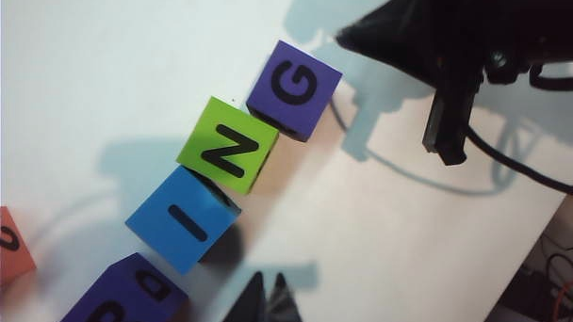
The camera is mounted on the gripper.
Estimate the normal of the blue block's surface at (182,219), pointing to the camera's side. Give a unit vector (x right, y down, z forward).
x=0.02, y=-0.02, z=-1.00
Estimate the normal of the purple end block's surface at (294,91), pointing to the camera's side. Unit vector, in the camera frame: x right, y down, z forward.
x=0.01, y=-0.02, z=-1.00
